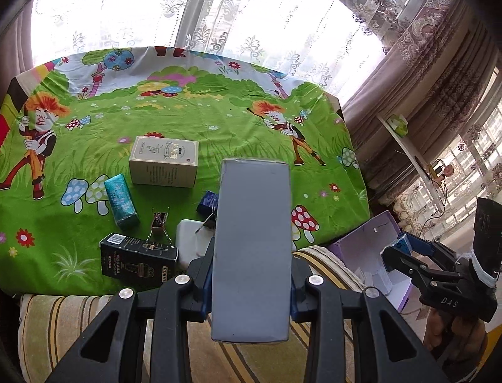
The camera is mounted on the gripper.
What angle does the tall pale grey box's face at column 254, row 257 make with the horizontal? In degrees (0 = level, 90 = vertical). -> 21°
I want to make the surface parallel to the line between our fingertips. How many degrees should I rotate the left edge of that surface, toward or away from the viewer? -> turn it 5° away from the viewer
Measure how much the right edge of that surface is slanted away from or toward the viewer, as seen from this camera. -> 8° away from the viewer
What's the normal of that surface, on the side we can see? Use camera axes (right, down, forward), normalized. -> x=0.11, y=-0.36, z=-0.93
